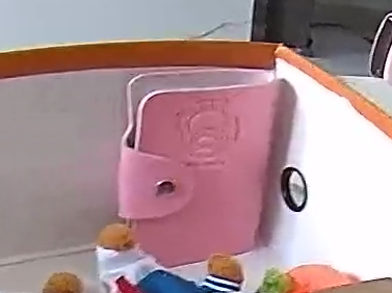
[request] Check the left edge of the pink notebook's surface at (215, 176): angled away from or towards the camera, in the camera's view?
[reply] towards the camera
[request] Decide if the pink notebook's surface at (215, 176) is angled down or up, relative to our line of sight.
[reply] down
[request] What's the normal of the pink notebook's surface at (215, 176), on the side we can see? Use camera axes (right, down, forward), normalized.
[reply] [0.51, 0.42, -0.75]
